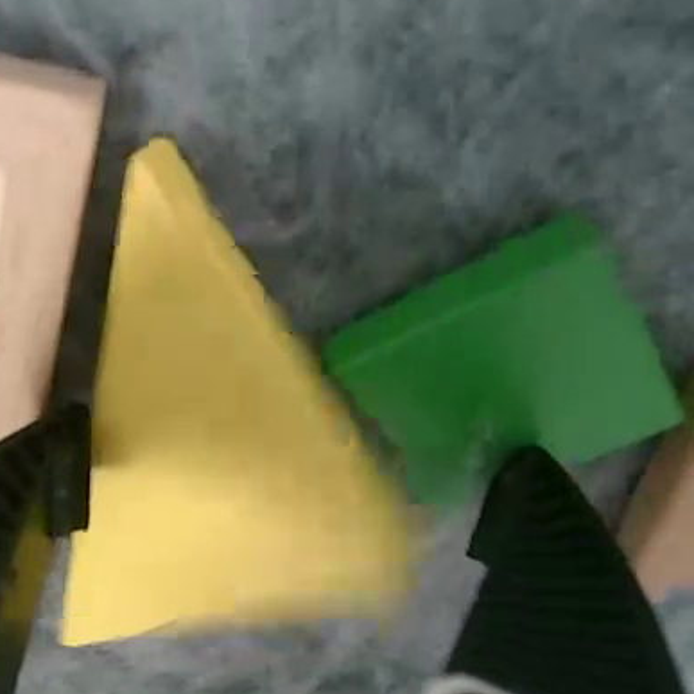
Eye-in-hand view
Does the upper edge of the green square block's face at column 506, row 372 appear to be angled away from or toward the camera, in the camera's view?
toward
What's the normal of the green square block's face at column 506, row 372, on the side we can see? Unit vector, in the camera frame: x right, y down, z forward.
x=0.13, y=0.63, z=-0.76
